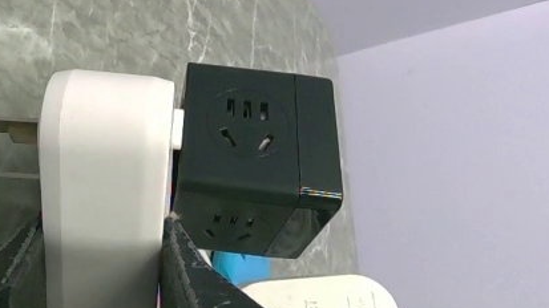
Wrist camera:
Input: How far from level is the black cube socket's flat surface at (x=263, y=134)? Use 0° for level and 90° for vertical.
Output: 56°
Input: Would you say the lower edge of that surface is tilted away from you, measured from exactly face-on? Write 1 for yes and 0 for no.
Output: 0
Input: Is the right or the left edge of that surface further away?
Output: the right edge
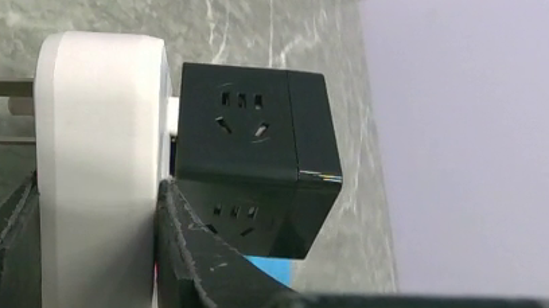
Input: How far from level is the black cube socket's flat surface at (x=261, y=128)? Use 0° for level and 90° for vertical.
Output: 51°
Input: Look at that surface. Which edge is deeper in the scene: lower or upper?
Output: the upper edge
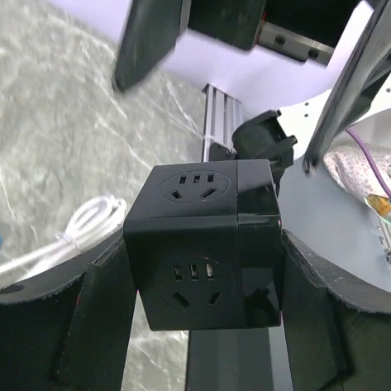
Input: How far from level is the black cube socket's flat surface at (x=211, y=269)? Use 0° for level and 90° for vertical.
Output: 69°
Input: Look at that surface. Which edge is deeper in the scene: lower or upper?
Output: the lower edge
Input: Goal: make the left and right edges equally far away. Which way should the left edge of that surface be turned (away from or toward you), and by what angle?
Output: turn it 4° toward me
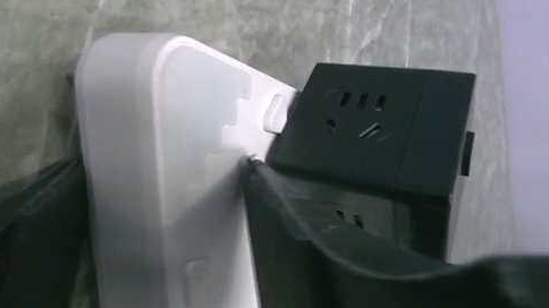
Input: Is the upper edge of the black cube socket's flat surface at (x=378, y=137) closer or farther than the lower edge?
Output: farther
